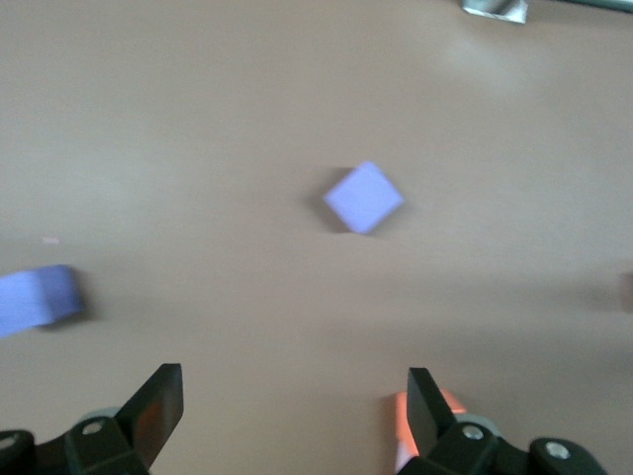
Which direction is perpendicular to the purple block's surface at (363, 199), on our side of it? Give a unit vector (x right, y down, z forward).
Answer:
(0.06, 0.05, -1.00)
